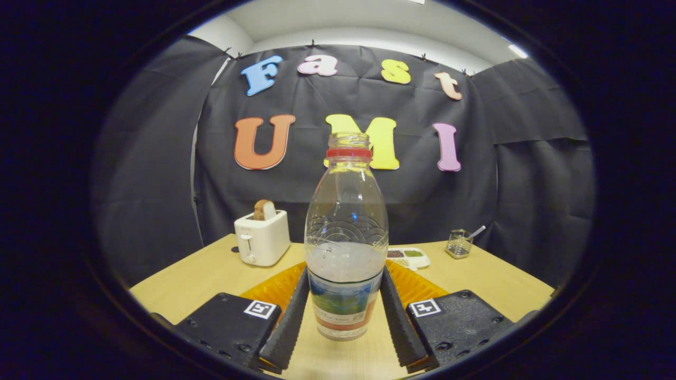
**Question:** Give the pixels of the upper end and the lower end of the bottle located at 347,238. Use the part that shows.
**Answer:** 350,132 and 342,340

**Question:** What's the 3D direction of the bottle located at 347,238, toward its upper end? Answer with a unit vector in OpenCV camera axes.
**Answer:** x=0.03, y=-0.99, z=0.10

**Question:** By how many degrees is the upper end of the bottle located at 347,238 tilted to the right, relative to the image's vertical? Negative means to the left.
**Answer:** 2

